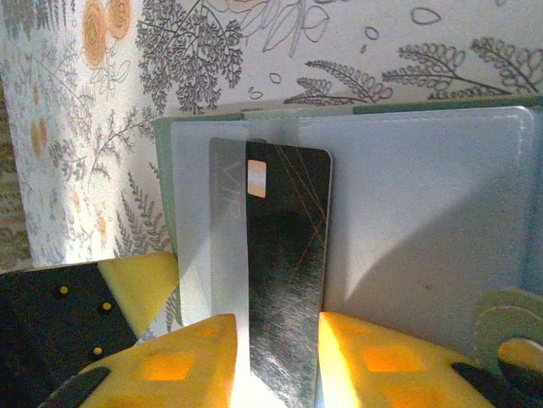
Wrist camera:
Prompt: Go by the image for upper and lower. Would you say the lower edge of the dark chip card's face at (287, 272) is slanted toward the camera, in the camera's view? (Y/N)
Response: N

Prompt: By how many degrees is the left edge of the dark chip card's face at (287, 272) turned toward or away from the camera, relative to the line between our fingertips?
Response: away by 45°

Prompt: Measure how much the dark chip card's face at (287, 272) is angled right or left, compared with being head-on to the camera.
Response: left by 45°

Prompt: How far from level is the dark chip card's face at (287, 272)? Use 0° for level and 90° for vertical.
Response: 1°

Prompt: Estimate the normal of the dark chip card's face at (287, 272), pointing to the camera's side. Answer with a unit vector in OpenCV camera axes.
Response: [-0.71, 0.13, -0.69]

